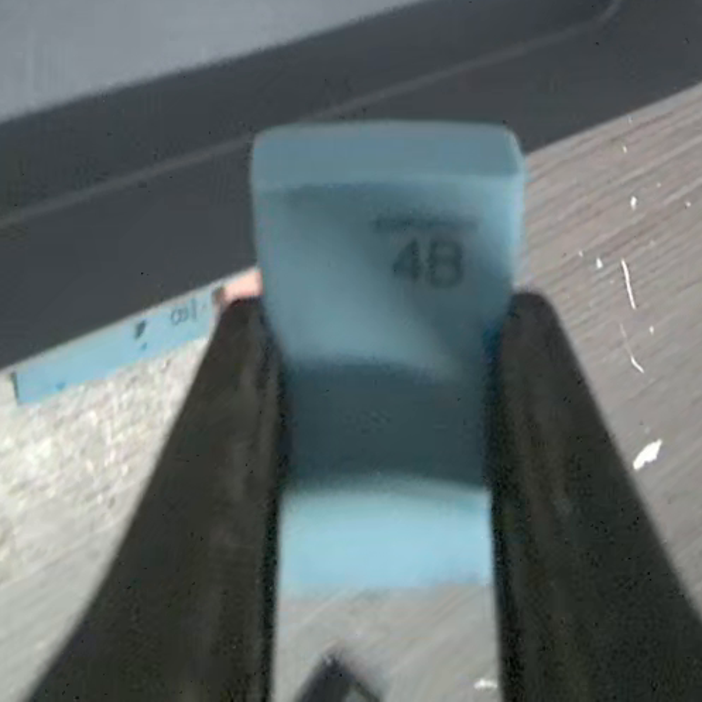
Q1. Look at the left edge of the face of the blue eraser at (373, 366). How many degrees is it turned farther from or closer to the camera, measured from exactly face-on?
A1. Closer by 3 degrees.

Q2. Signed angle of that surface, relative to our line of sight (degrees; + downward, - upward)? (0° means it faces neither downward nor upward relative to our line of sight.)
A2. 41

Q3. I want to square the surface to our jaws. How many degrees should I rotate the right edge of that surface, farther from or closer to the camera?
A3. Turn it closer to the camera by 2 degrees.

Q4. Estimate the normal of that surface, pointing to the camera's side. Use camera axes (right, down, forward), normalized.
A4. (0.02, 0.64, -0.77)

